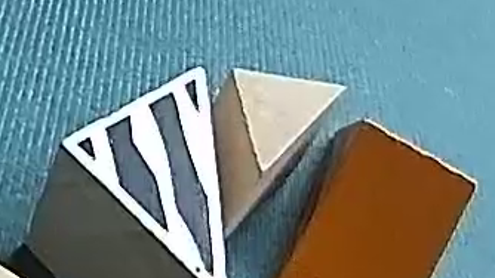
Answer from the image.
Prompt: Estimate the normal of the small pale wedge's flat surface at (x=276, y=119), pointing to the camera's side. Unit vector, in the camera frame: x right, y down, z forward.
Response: [0.37, -0.64, -0.67]

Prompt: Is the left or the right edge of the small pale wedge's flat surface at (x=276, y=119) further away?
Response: right

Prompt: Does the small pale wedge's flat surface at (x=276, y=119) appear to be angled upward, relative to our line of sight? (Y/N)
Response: Y

